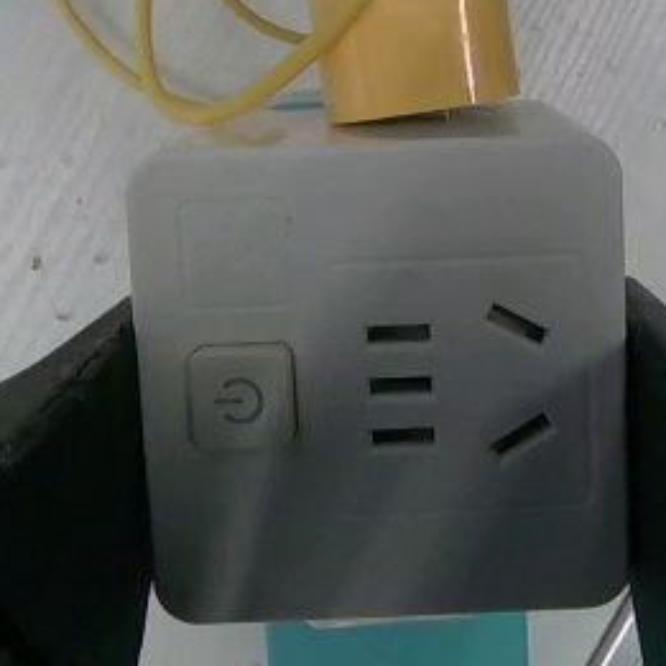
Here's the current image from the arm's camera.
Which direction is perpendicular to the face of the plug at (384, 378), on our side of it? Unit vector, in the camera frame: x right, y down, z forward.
[-0.09, 0.28, -0.96]
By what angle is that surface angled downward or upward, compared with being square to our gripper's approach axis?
up by 44 degrees
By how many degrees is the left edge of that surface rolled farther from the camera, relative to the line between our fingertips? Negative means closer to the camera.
-1
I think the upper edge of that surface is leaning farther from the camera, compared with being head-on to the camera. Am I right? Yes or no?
no
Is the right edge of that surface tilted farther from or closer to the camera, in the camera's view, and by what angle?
closer by 2 degrees
